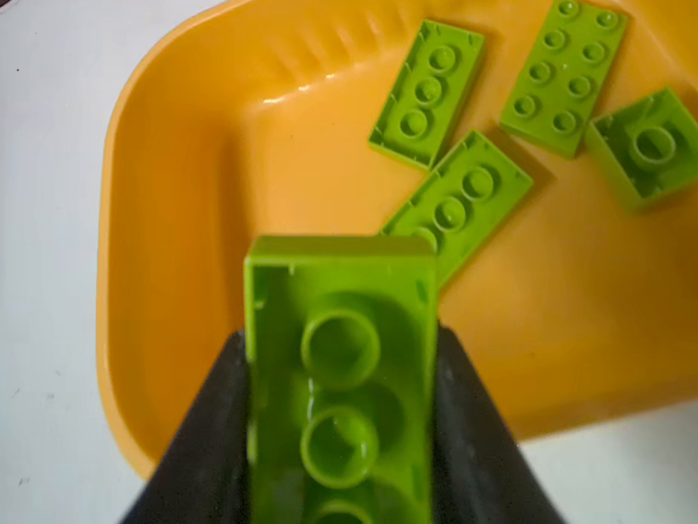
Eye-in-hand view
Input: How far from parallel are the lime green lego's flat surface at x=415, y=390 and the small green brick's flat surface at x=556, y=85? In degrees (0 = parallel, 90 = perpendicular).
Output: 33 deg
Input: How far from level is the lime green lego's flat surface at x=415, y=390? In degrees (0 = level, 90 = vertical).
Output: 31 deg
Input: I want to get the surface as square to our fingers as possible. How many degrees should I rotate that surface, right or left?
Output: turn it left by 1 deg
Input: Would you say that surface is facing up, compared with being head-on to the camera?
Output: no
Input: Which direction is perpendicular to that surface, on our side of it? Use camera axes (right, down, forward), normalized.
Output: (0.05, 0.26, -0.96)
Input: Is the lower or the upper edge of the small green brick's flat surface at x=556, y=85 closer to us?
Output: lower
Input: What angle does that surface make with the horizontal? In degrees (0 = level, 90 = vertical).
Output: 4 deg
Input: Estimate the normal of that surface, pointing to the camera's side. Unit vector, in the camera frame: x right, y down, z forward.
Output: (-0.30, -0.19, -0.93)
